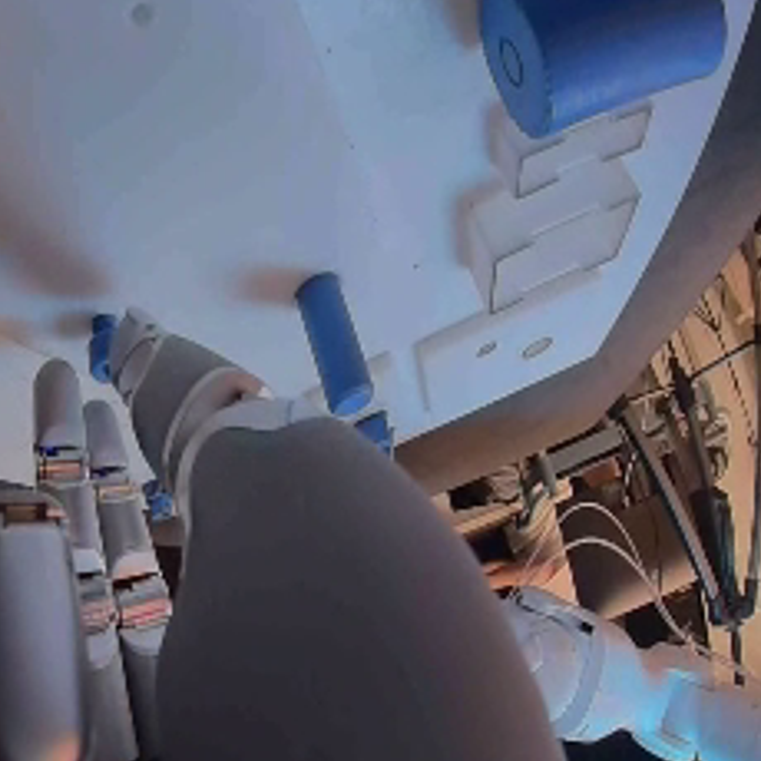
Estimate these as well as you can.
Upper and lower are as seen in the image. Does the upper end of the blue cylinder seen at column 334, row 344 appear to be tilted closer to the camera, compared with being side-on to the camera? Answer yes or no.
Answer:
No
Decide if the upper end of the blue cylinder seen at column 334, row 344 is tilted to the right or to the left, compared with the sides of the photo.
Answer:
To the left
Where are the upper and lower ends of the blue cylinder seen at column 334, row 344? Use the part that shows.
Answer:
column 311, row 276 and column 355, row 413
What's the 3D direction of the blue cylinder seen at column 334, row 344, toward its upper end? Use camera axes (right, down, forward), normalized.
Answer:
[-0.35, -0.85, 0.39]
